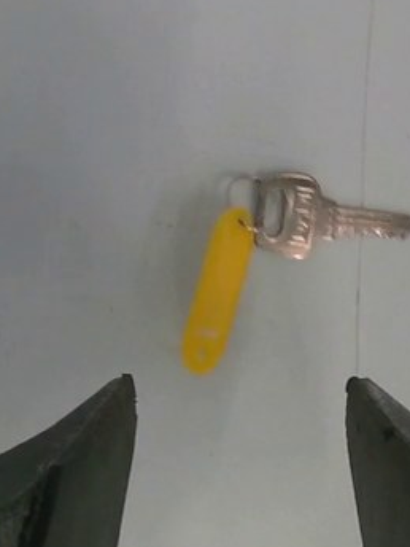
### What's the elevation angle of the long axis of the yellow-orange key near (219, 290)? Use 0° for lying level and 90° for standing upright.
6 degrees

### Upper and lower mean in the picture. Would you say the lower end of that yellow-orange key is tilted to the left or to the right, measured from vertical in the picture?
to the left

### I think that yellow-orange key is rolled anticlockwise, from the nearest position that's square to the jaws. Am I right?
no

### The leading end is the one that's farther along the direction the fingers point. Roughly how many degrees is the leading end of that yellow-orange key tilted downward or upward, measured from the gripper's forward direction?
upward by 47 degrees

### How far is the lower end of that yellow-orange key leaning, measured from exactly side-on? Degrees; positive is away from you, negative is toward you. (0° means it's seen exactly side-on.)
5

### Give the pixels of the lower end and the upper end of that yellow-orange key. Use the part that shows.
(197, 373) and (241, 207)

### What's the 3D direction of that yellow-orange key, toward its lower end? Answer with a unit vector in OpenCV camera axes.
[-0.26, 0.96, 0.07]

